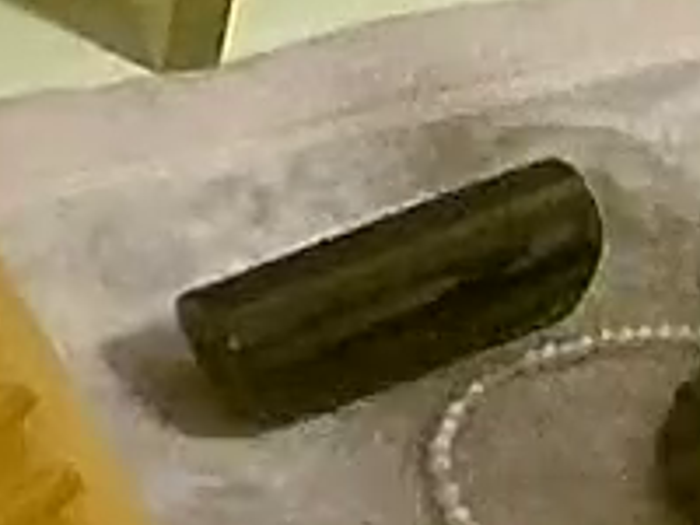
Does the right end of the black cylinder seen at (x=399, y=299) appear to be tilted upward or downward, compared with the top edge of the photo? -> upward
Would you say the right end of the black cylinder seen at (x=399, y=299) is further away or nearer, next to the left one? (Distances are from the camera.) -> further away
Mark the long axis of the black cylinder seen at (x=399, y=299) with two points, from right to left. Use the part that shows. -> (x=606, y=216) and (x=188, y=378)
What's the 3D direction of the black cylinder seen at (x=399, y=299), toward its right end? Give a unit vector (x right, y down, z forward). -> [0.79, -0.26, 0.55]
